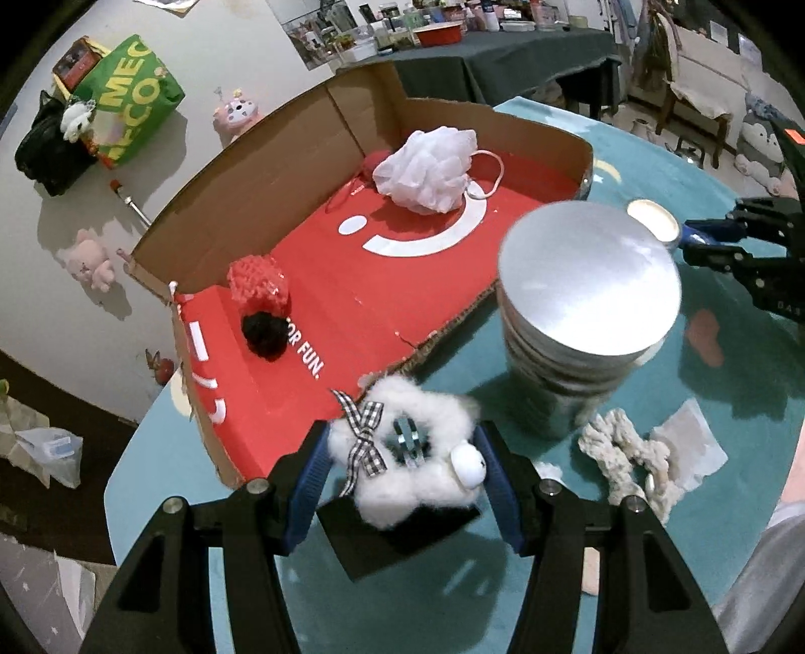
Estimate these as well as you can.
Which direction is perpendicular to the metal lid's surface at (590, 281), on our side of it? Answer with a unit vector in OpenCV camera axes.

x=-0.35, y=-0.47, z=-0.81

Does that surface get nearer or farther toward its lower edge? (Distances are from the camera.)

nearer

